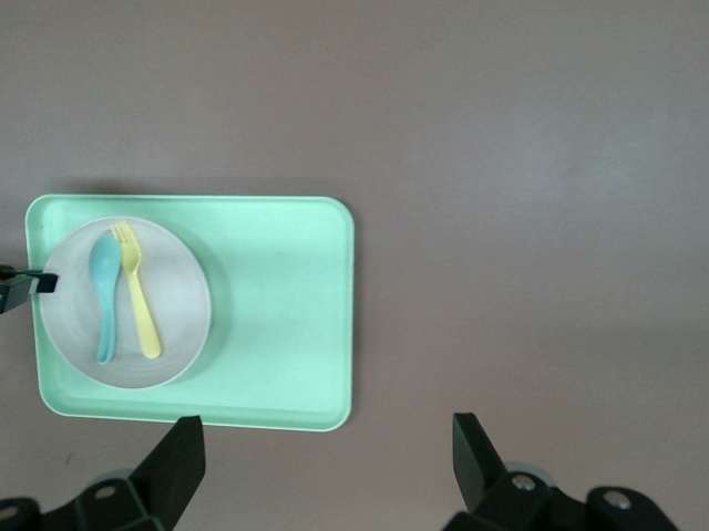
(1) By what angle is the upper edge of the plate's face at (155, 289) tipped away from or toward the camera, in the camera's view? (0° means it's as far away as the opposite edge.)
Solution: toward by 11°
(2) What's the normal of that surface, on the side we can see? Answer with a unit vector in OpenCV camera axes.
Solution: [0.05, 0.12, -0.99]
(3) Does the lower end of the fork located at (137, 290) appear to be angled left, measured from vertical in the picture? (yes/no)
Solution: no
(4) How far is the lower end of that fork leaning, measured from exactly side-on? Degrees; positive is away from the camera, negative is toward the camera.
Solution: 6
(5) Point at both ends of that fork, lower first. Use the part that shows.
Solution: (152, 358) and (123, 221)
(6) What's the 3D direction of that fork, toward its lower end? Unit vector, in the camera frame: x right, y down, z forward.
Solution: [0.14, 0.98, 0.13]
